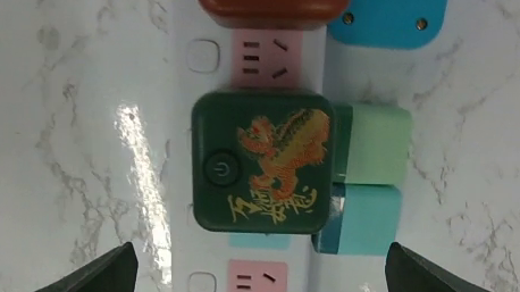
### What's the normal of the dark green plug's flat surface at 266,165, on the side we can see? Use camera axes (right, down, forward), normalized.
(-0.04, 0.18, -0.98)

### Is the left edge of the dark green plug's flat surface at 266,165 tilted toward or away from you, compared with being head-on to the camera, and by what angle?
2° away

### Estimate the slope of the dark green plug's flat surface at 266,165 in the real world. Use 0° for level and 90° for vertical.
1°

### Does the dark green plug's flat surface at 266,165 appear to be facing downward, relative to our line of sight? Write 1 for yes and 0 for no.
1

